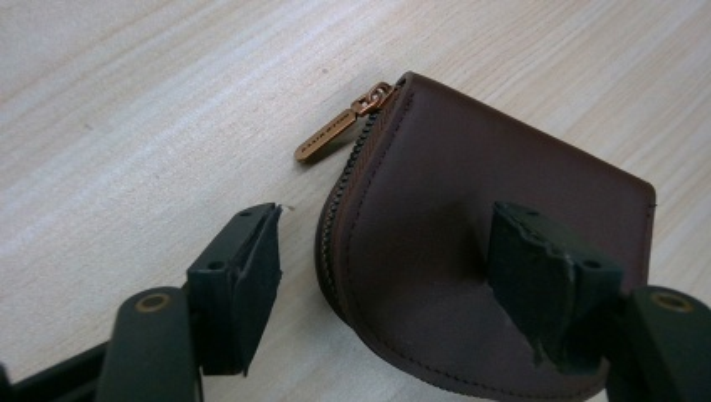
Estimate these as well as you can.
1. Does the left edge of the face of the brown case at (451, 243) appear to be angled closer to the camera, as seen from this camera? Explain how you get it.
Normal (right, down, forward): x=0.23, y=-0.06, z=-0.97
Result: yes
